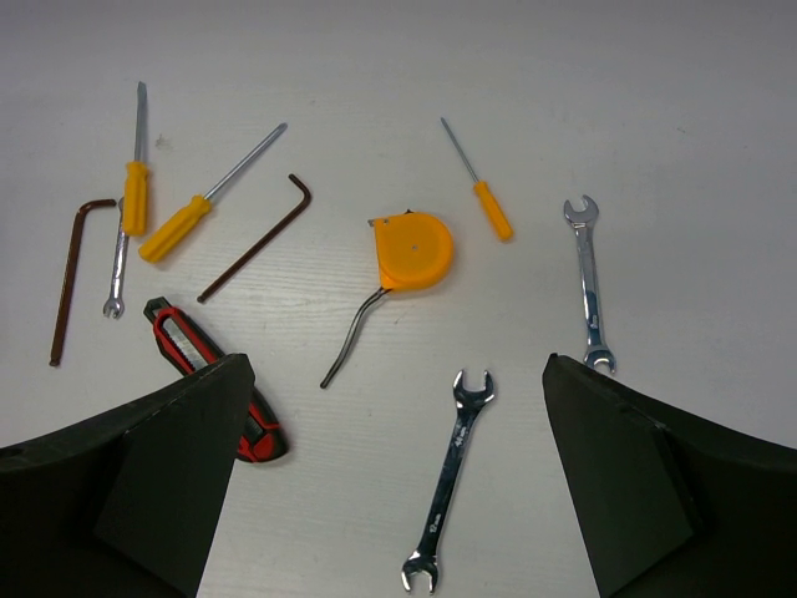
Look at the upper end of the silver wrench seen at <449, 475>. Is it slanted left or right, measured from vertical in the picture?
right
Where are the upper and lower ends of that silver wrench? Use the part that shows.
<479, 369> and <415, 594>
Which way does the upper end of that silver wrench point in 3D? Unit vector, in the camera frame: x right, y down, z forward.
x=0.31, y=-0.93, z=0.22
